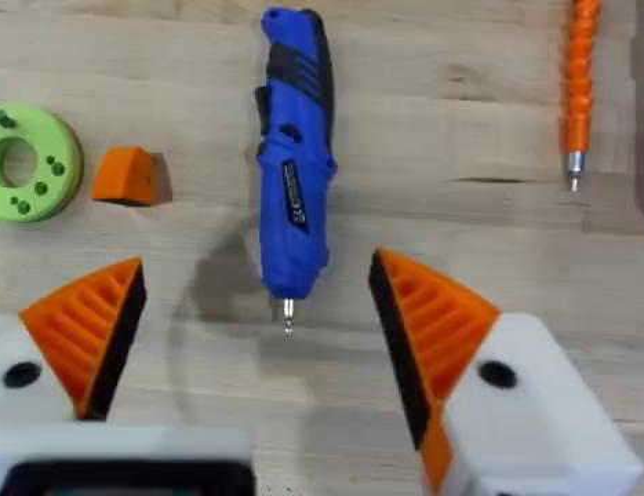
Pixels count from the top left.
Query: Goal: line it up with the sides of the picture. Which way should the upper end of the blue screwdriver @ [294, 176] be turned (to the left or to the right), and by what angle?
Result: Turn it left by 2°
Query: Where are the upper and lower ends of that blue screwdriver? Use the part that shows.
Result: [300, 7] and [288, 331]
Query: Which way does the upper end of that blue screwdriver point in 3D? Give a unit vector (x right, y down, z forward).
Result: x=0.04, y=-1.00, z=0.03
